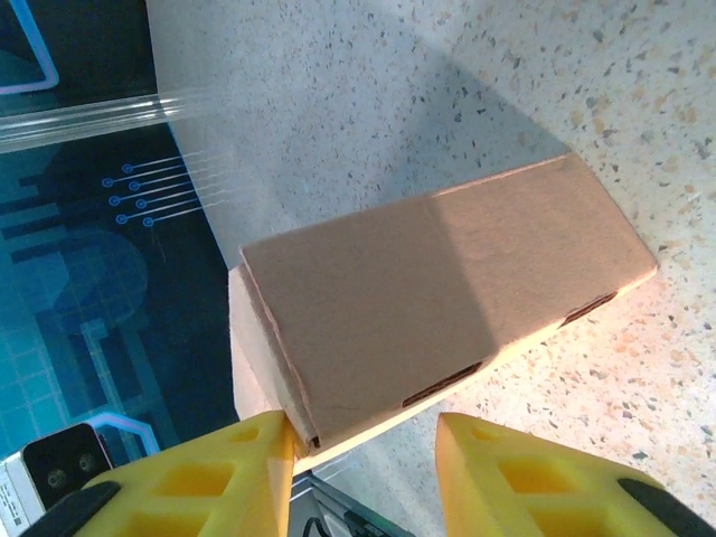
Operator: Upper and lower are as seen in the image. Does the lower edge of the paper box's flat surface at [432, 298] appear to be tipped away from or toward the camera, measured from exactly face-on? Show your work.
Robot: Normal (right, down, forward): (0.25, -0.41, -0.88)
Result: toward the camera
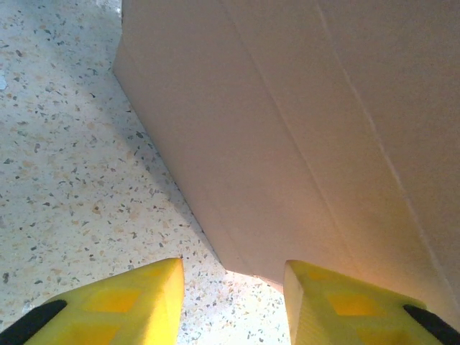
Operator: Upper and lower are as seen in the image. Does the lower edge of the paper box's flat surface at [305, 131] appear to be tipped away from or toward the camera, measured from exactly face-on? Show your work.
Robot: Normal (right, down, forward): (-0.78, 0.44, -0.44)
Result: away from the camera
